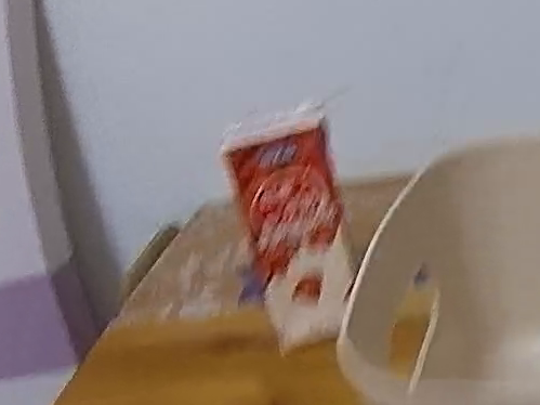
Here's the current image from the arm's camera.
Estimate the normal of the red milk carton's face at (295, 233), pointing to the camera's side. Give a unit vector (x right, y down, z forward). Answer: [0.02, 0.36, -0.93]
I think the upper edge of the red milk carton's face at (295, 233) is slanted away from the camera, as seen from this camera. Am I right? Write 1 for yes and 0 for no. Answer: 0
